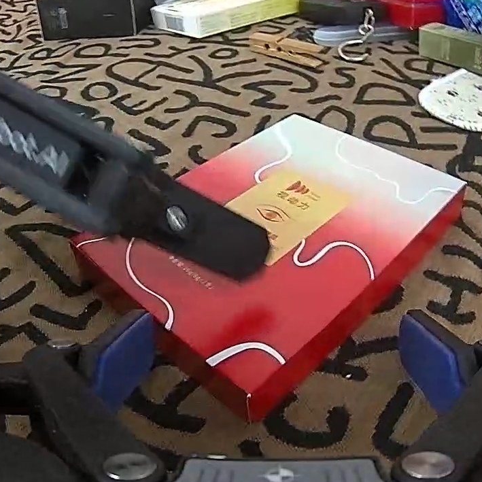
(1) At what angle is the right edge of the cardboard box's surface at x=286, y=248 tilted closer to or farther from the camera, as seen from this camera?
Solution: closer to the camera by 1 degree
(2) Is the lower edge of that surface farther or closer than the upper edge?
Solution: closer
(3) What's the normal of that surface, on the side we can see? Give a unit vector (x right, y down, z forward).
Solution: x=-0.07, y=-0.75, z=-0.66
